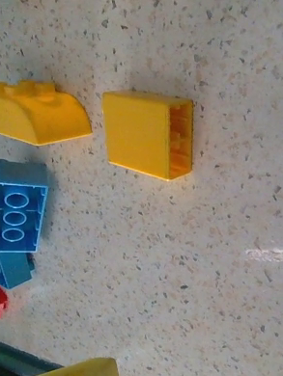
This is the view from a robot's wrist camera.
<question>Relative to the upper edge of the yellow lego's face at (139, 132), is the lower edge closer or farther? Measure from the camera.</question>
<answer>farther</answer>
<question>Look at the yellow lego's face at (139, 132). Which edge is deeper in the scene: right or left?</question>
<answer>the left edge</answer>
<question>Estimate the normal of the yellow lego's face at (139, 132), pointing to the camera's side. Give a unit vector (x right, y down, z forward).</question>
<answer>(-0.72, 0.26, -0.65)</answer>
